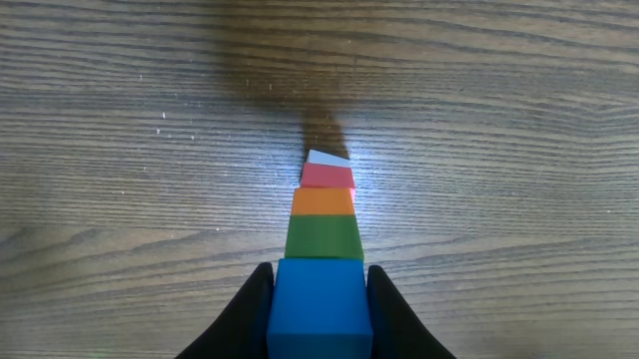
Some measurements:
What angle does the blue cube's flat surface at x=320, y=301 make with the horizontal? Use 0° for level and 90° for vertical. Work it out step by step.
Normal (right, down, forward): x=-0.01, y=-0.84, z=-0.55
Up: x=0.00, y=0.39, z=-0.92
Result: 80°

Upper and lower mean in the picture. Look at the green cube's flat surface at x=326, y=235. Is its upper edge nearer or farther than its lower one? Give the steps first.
Normal (right, down, forward): x=0.01, y=-0.92, z=-0.40
Result: Farther

